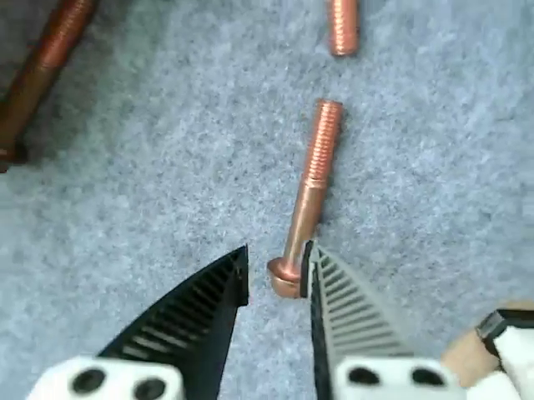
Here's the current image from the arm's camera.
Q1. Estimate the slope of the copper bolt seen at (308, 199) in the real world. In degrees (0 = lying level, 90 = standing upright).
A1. 1°

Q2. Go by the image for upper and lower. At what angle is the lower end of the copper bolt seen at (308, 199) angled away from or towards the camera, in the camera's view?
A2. 22° away

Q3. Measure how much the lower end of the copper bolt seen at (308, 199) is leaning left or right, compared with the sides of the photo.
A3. 17° left

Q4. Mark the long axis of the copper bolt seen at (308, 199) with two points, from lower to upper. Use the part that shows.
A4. (280, 295) and (337, 102)

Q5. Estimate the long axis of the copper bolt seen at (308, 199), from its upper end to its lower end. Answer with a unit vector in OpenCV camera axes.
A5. x=-0.22, y=0.90, z=0.38

